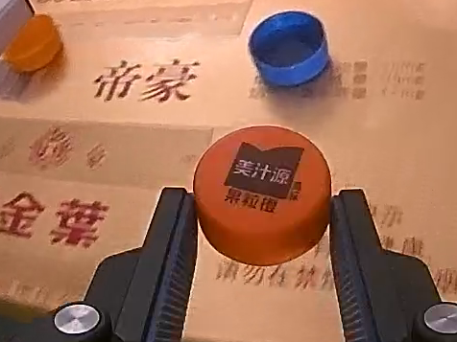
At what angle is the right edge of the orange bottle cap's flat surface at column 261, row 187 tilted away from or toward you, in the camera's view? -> toward by 5 degrees
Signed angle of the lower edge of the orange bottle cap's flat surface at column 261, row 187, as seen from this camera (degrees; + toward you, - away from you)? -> 30
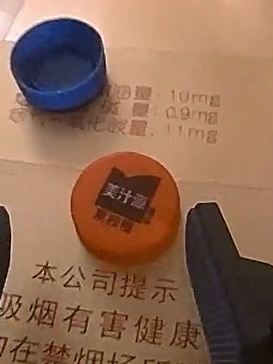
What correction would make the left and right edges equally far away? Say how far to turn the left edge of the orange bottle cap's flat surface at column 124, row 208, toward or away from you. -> turn it toward me by 5 degrees
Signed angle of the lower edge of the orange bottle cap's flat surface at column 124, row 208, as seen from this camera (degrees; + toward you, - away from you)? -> 19
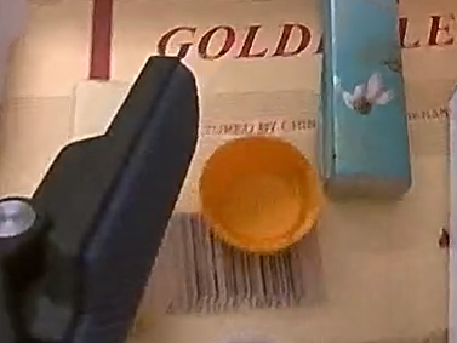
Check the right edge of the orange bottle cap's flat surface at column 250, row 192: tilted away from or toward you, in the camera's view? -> away
